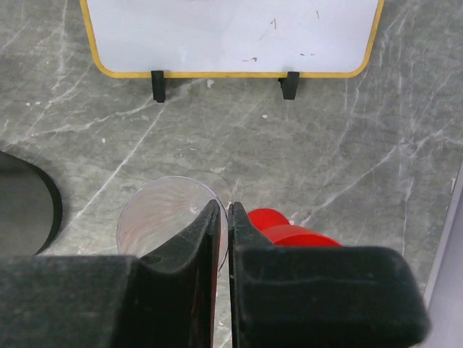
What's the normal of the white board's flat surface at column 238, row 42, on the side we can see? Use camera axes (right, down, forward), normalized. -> [0.09, 0.54, -0.84]
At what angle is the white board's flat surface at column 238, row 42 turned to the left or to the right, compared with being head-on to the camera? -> right by 6 degrees
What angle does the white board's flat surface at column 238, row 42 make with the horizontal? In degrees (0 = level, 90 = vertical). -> 32 degrees
